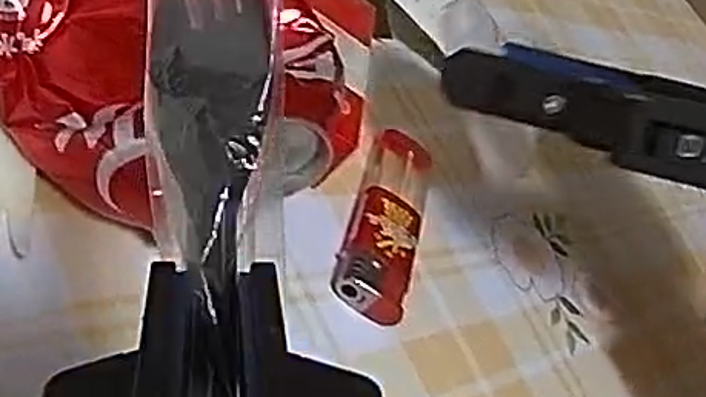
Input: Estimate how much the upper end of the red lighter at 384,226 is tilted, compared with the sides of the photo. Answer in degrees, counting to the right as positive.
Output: 15
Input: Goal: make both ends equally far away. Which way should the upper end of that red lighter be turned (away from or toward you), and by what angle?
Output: Turn it toward me by 50 deg
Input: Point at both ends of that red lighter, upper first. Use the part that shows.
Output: 408,133 and 359,319
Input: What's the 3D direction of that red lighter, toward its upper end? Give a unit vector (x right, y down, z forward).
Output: [0.19, -0.60, 0.78]
